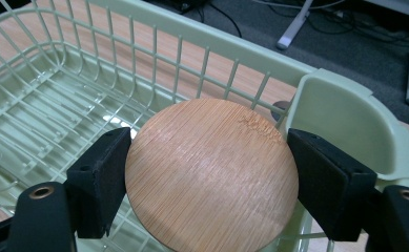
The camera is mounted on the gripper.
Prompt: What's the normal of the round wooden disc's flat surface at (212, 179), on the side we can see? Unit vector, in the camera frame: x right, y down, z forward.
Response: [0.11, -0.50, -0.86]

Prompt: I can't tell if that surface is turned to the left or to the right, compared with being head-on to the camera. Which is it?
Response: right

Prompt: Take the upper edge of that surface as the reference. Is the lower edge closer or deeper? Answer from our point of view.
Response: closer

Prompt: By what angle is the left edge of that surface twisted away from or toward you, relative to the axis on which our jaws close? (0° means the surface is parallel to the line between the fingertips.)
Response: toward by 2°

